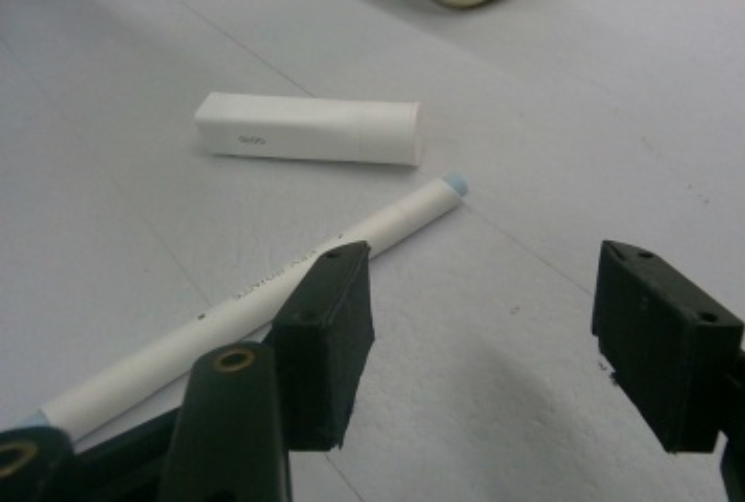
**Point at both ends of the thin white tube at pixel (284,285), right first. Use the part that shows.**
(461,177) and (41,433)

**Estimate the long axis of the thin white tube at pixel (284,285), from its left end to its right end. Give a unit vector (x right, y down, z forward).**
(0.82, -0.52, 0.25)

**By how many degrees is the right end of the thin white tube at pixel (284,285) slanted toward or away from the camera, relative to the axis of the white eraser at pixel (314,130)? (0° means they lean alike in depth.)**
Away by 26°

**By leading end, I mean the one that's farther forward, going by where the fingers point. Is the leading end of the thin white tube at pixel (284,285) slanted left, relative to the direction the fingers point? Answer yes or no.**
No

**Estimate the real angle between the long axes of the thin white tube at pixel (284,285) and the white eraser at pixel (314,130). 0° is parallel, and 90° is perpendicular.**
46°

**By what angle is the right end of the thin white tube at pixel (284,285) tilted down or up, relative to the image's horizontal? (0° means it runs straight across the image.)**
Up by 31°

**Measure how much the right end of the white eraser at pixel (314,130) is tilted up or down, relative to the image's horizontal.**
Down by 4°

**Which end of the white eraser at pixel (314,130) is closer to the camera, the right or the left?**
Right

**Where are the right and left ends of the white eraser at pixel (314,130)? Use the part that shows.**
(420,136) and (195,122)

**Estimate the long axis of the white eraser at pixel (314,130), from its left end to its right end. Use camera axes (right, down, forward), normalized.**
(0.97, 0.08, -0.21)

